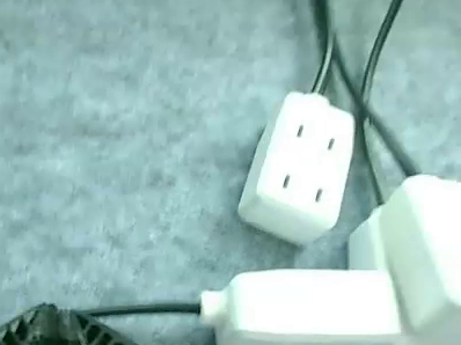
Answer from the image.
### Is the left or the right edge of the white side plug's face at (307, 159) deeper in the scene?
The right edge

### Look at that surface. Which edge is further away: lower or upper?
The upper edge

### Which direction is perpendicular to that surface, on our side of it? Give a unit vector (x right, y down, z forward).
[0.35, -0.44, -0.83]

